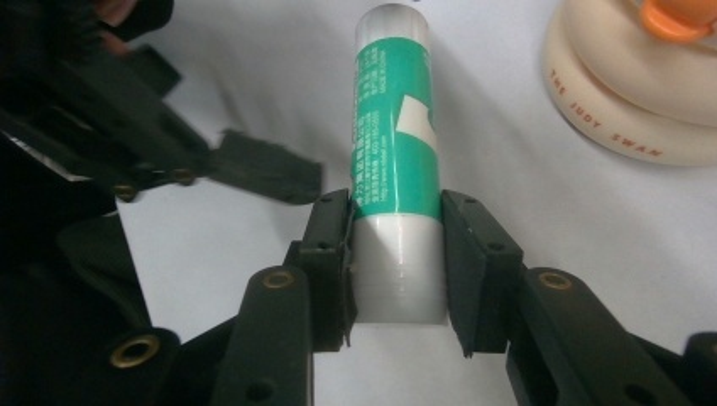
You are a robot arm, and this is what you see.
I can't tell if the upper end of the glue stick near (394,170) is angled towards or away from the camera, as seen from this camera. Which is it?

Away.

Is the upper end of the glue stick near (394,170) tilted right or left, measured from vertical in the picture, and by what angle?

1° left.

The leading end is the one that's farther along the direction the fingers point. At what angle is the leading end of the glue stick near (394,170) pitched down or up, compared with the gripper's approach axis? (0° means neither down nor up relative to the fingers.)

53° up.

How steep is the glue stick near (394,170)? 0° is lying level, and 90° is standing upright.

3°.

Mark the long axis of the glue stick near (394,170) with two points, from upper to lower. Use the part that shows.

(390,5) and (397,324)

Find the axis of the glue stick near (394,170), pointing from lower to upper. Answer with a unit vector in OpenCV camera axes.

[0.01, -0.95, 0.32]

